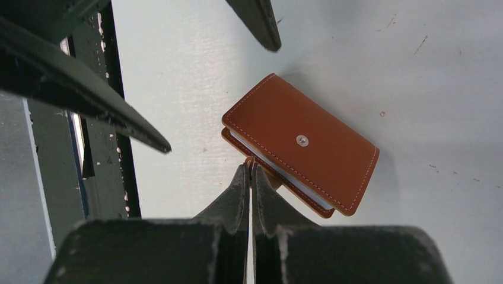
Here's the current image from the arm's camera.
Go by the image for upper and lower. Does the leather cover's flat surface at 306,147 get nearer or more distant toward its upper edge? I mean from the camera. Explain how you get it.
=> Normal (right, down, forward): x=0.23, y=-0.51, z=-0.83
Result: more distant
